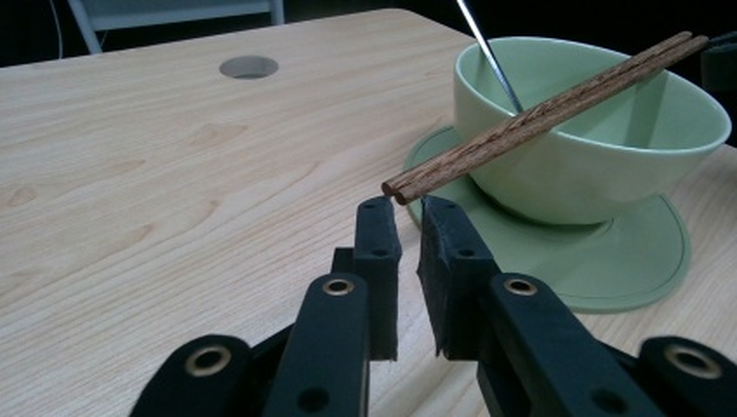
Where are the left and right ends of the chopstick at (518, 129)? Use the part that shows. (386, 198) and (705, 32)
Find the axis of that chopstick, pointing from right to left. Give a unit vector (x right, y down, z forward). (-0.81, 0.42, -0.41)
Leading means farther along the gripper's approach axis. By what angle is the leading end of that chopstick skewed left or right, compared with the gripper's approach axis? Right by 58 degrees
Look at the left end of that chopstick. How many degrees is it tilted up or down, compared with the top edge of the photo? Down by 27 degrees
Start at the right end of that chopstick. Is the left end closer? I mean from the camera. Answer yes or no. Yes
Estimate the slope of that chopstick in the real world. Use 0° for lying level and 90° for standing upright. 5 degrees
